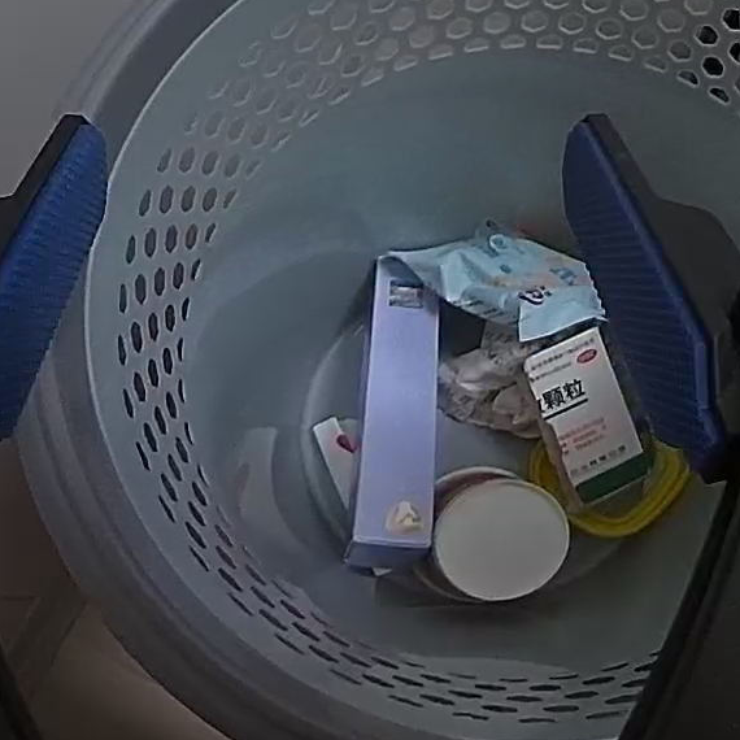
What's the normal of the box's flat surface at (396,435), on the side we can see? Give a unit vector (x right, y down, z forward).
(0.12, -0.46, -0.88)
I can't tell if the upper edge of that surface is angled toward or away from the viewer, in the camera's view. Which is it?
away
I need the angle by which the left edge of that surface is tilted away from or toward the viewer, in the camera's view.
toward by 9°
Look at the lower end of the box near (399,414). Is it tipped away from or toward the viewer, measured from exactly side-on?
toward
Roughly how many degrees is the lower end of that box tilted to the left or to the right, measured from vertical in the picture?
left by 3°
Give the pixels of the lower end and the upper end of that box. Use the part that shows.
(388,569) and (407,258)
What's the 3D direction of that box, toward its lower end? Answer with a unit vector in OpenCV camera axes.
(-0.07, 0.88, -0.47)
